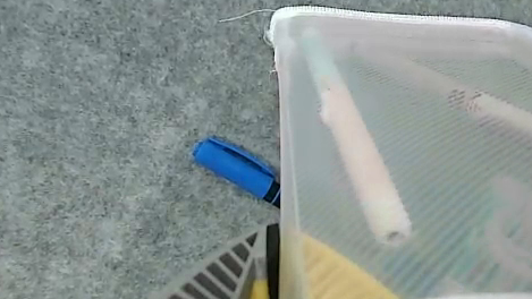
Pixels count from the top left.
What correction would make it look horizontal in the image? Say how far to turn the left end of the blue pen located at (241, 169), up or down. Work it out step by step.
Ends: left (196, 143); right (285, 196)
Result: turn it 31 deg down

